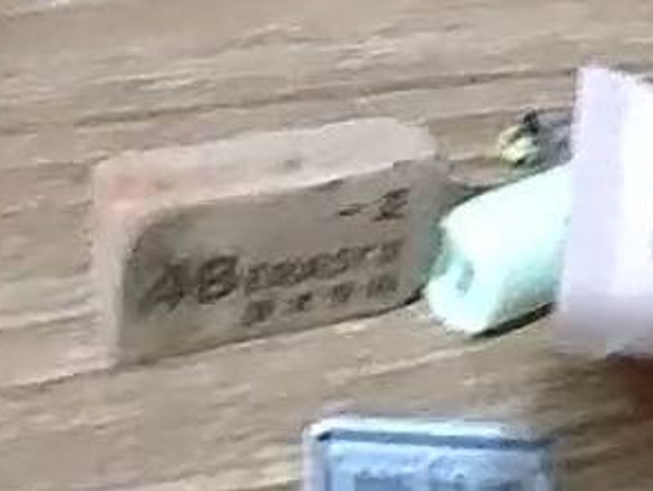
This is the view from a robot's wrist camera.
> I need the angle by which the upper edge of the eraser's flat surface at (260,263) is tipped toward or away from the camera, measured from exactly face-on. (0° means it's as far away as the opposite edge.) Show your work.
Normal (right, down, forward): x=0.36, y=0.64, z=-0.68
Result: Toward the camera by 43 degrees
